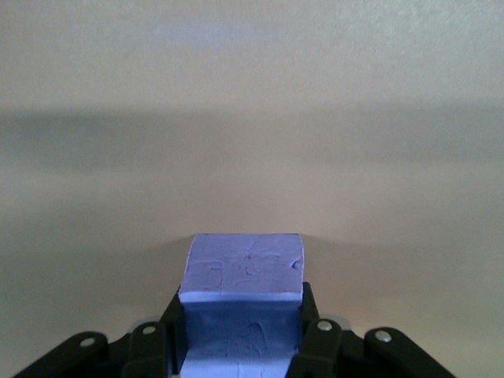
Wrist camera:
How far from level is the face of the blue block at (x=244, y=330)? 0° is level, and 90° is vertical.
9 degrees
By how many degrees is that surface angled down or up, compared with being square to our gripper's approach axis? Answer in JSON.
{"direction": "down", "degrees": 3}
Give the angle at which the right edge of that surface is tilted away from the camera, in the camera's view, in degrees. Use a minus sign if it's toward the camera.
-4
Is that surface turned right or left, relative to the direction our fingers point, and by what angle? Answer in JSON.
{"direction": "none", "degrees": 0}
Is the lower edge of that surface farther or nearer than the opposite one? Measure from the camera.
farther
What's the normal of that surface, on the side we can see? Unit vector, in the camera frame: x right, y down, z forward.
(-0.04, 0.20, -0.98)
